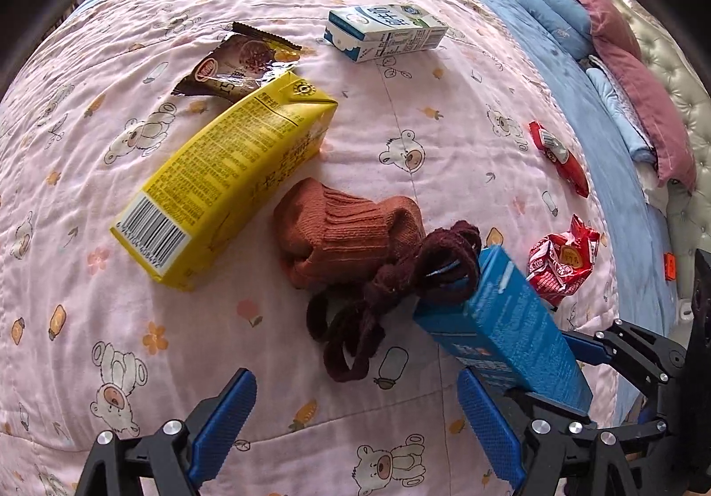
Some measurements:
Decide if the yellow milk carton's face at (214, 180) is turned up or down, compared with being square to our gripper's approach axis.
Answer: Up
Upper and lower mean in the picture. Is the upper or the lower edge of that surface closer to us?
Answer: The lower edge
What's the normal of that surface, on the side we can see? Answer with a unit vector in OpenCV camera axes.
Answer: x=0.34, y=-0.22, z=-0.92
